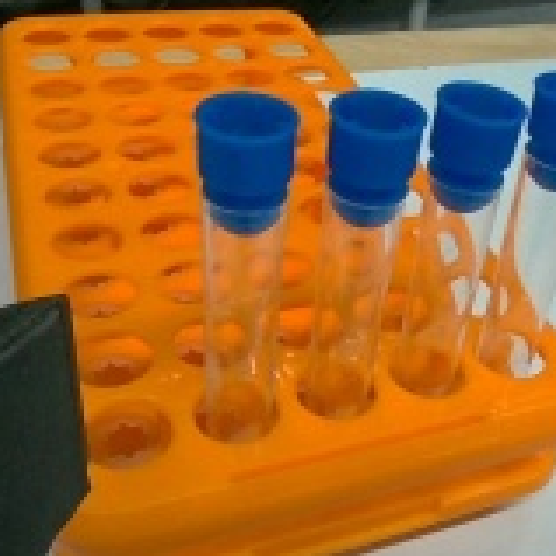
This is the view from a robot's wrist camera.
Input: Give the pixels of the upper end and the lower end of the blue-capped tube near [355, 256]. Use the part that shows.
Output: [381, 91] and [331, 417]
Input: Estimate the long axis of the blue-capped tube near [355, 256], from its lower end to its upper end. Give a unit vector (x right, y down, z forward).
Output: x=0.04, y=-0.72, z=-0.69
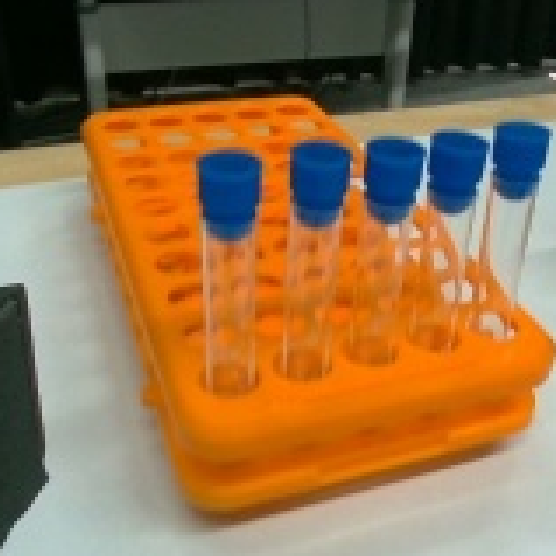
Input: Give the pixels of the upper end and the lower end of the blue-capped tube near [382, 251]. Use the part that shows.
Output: [393, 138] and [371, 363]
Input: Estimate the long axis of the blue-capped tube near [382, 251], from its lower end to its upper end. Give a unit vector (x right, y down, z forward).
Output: x=-0.01, y=-0.79, z=-0.61
